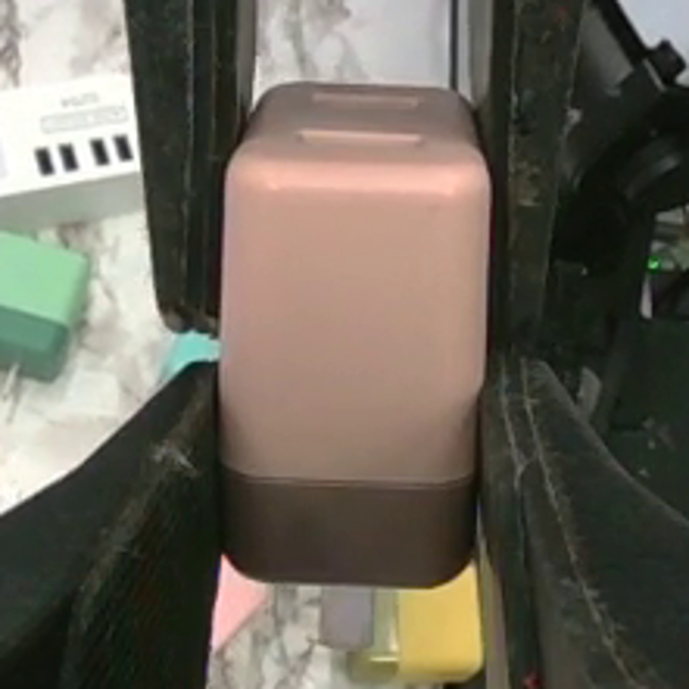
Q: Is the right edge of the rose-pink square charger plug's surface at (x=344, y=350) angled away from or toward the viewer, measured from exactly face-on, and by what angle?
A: Toward by 4 degrees
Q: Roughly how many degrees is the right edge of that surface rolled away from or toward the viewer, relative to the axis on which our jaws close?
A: Toward by 1 degree
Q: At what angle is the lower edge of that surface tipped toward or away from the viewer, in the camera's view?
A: Away by 19 degrees
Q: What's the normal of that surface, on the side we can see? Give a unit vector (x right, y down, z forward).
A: x=-0.07, y=0.33, z=-0.94
